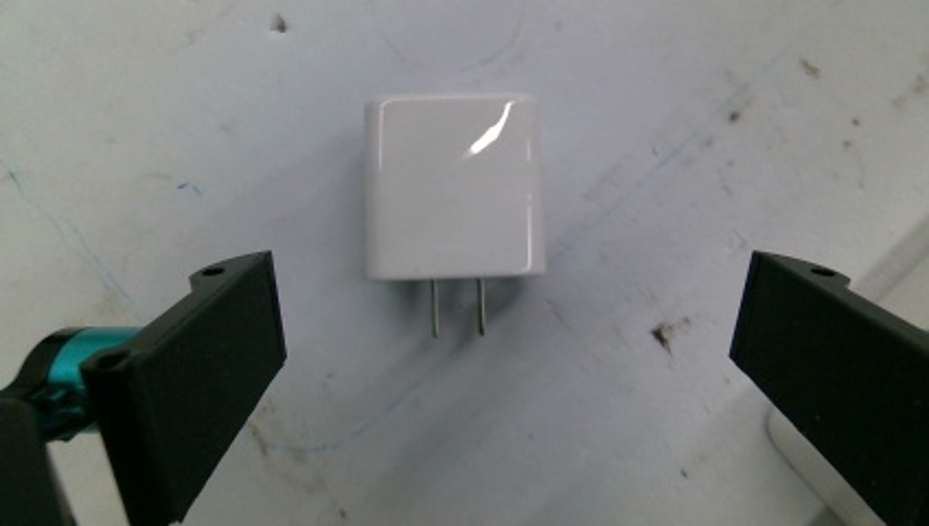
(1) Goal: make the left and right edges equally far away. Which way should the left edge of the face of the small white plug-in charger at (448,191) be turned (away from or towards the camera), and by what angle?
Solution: turn it away from the camera by 1°
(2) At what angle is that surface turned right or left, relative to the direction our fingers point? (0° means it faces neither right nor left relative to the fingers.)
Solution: right by 3°
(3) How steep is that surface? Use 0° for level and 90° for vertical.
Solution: 3°
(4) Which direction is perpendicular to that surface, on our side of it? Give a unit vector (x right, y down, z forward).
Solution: (0.06, -0.02, -1.00)
